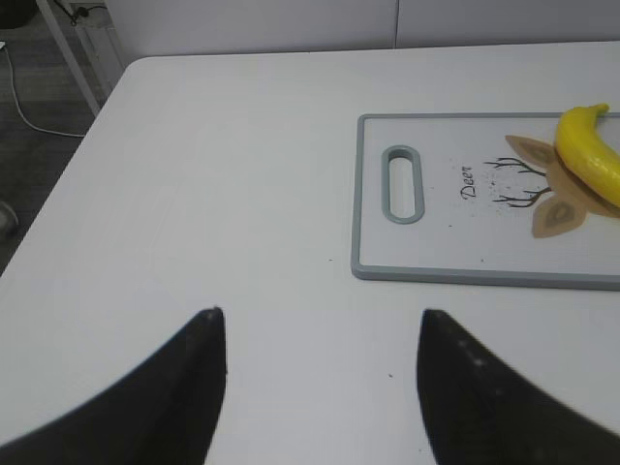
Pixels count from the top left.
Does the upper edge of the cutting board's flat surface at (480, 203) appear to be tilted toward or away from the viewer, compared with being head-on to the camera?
away
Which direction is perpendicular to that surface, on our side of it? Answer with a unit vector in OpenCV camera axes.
[-0.08, -0.64, -0.76]
